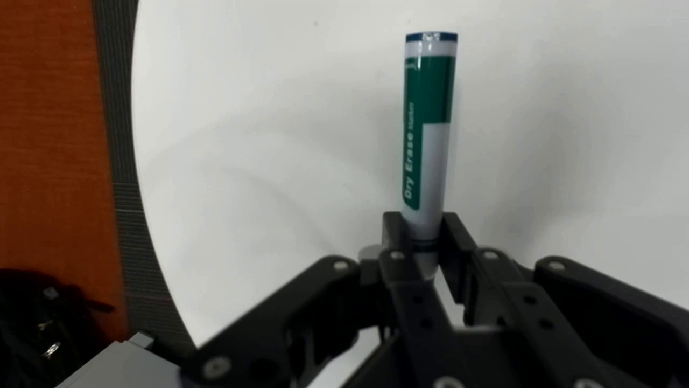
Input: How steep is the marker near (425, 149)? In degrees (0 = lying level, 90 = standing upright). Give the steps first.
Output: Ends: lower (419, 259); upper (432, 32)
Axis, upper to lower (right, down, forward): x=0.02, y=0.93, z=0.36
Up: x=-0.18, y=0.22, z=-0.96
Result: 9 deg
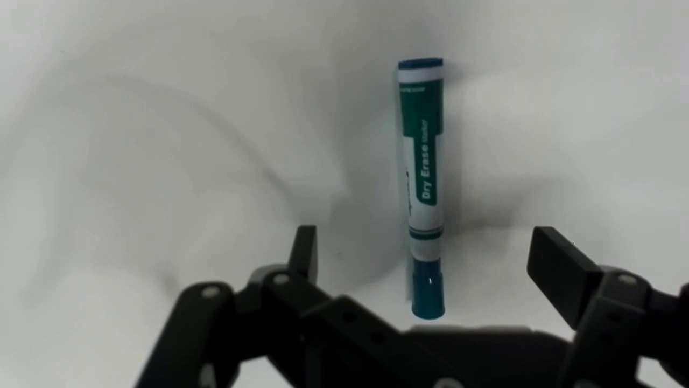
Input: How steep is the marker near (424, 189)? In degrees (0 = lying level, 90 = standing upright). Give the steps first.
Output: Ends: upper (422, 58); lower (427, 318)
Axis, lower to upper (right, down, forward): x=-0.10, y=-0.89, z=-0.43
Up: x=-0.05, y=0.37, z=-0.93
Result: 4 deg
